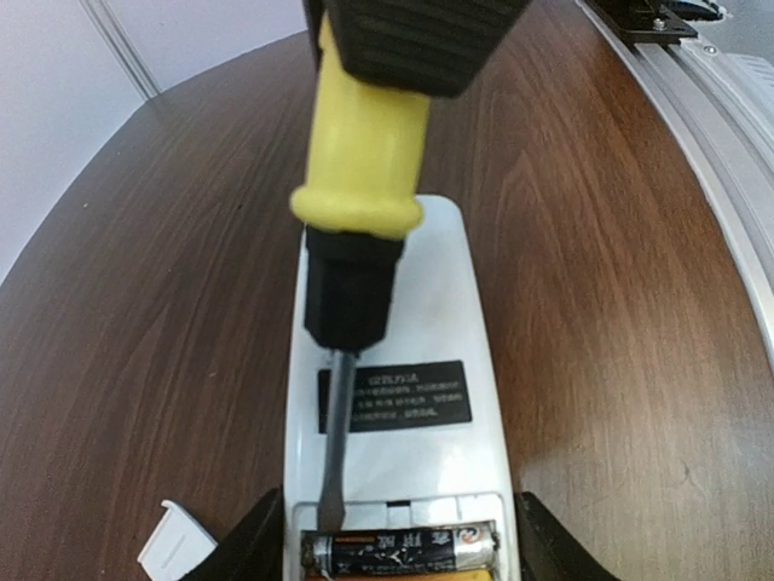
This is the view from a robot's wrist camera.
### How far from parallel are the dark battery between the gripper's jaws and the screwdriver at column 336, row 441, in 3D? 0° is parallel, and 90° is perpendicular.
79°

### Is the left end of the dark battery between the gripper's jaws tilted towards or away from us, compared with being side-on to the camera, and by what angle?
2° away

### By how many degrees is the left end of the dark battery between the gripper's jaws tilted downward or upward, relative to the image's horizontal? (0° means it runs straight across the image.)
1° down

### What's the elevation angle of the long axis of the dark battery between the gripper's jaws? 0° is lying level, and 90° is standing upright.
14°

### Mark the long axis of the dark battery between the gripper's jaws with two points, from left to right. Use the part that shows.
column 301, row 549 and column 497, row 546

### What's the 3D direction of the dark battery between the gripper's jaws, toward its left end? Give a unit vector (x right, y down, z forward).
(-1.00, 0.04, 0.04)

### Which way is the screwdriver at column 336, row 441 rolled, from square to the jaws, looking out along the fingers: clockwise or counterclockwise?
CW

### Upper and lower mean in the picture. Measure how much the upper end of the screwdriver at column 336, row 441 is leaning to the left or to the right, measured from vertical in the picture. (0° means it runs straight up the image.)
5° right

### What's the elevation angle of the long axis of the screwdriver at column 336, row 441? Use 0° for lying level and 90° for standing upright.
50°

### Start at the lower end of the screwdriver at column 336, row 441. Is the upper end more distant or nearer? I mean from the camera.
nearer

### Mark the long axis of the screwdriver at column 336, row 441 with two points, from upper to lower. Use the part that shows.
column 345, row 351 and column 329, row 531

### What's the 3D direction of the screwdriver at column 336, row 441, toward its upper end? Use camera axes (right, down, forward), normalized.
(0.14, -0.93, -0.35)

